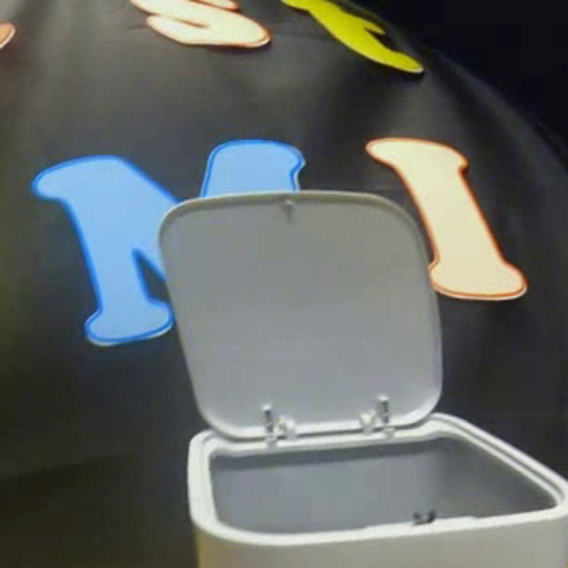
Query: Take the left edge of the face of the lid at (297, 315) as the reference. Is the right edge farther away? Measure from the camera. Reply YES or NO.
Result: YES
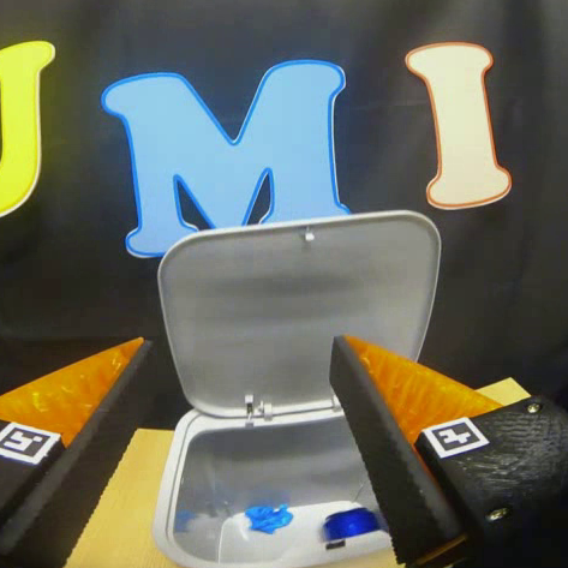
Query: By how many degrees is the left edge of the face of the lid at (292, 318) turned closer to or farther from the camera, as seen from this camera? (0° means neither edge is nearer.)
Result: 11 degrees closer.
